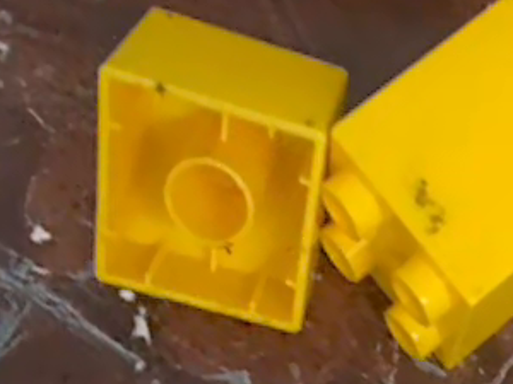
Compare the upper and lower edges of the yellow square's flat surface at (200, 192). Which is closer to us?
the upper edge

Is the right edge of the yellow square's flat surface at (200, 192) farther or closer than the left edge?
closer

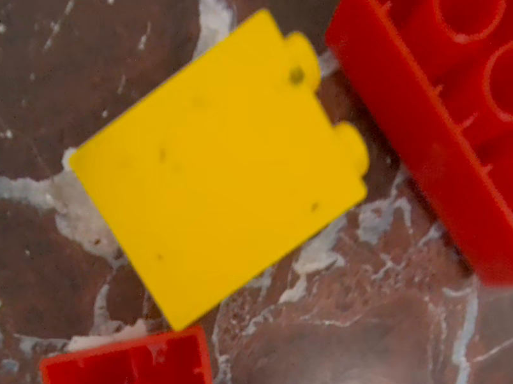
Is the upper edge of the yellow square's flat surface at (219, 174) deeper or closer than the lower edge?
deeper

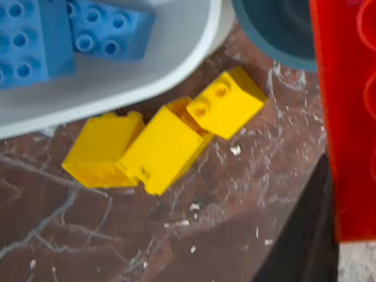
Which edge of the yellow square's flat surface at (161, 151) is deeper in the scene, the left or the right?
the left edge

